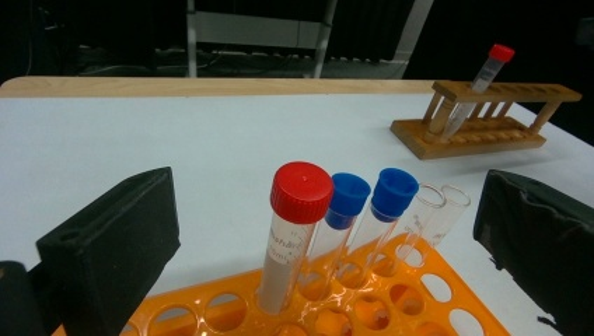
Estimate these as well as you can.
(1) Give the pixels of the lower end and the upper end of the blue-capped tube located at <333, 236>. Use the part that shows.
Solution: <309, 299> and <356, 176>
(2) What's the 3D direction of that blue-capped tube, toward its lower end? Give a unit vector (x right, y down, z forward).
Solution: [-0.16, 0.77, 0.62]
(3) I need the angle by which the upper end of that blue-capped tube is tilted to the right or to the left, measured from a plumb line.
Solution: To the left by 1°
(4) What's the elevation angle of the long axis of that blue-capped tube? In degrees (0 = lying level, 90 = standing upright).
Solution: 89°
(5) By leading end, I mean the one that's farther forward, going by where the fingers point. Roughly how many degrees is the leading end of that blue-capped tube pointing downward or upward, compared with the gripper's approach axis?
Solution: Downward by 68°
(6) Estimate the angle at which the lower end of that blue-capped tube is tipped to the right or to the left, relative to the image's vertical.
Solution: To the left by 21°
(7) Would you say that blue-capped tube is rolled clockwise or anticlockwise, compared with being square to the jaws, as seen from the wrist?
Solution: Clockwise
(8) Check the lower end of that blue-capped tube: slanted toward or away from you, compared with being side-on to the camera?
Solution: Away from me
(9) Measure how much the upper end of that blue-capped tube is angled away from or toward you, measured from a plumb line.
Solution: Toward me by 1°
